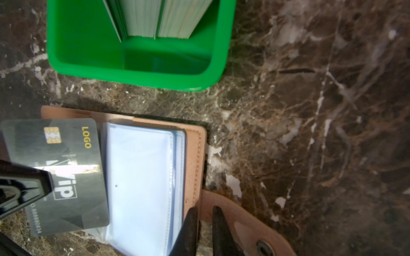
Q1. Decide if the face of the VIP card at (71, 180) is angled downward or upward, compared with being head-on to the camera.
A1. downward

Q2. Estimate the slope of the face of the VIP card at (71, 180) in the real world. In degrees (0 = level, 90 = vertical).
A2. 29°

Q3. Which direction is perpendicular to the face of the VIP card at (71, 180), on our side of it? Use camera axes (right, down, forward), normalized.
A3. x=0.21, y=0.14, z=-0.97

